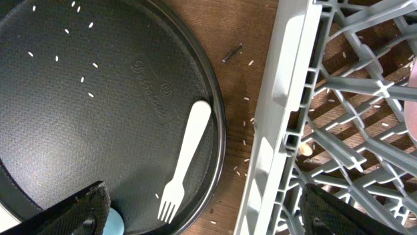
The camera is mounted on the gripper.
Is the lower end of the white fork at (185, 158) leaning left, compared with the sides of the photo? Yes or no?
yes

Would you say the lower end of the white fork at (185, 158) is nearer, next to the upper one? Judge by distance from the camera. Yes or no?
no

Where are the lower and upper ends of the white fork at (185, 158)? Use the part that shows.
(164, 221) and (204, 101)

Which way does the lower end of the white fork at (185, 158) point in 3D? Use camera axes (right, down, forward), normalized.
[-0.31, 0.91, 0.26]

